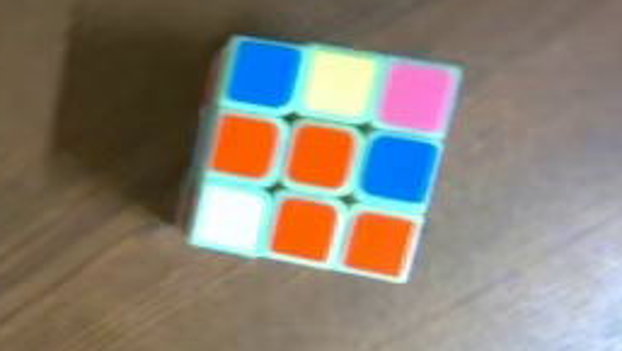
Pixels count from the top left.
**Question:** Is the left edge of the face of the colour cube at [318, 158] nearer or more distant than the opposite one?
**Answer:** Nearer

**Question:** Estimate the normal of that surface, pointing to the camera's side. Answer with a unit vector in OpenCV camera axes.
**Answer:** [0.22, 0.02, -0.97]

